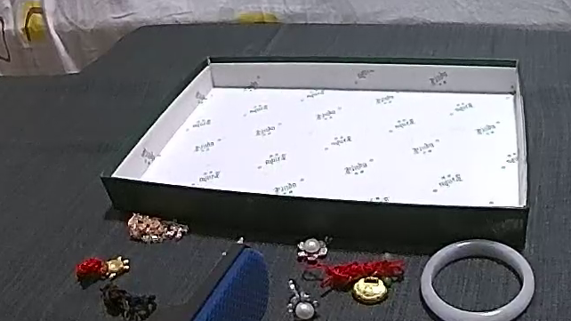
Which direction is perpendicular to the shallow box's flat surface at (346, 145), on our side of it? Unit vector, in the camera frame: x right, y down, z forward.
x=-0.19, y=-0.80, z=-0.57
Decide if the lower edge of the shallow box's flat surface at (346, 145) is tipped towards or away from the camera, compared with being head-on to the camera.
towards
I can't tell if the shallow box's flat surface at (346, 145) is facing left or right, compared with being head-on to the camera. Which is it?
left
